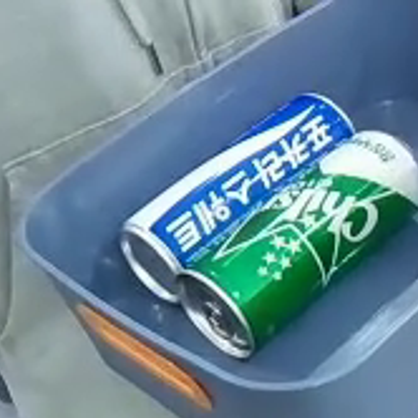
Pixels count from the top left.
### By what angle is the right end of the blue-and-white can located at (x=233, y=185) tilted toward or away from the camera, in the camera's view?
away from the camera by 26°

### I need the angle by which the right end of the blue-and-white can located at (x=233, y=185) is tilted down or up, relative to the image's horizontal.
up by 38°

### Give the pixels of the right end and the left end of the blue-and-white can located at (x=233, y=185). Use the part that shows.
(x=338, y=105) and (x=130, y=268)

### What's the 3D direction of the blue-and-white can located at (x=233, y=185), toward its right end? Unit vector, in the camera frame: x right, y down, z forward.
(0.71, -0.58, 0.40)

